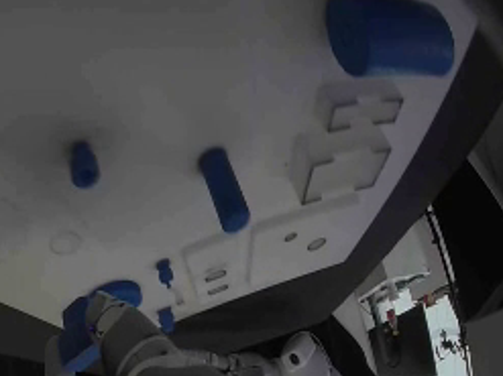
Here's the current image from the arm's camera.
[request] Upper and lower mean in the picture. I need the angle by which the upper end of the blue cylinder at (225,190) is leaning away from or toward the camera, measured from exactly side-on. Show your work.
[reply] Ends: upper (209,150); lower (239,230)
Axis, lower to upper (right, down, forward): [-0.37, -0.80, 0.47]
Result: 30 deg away
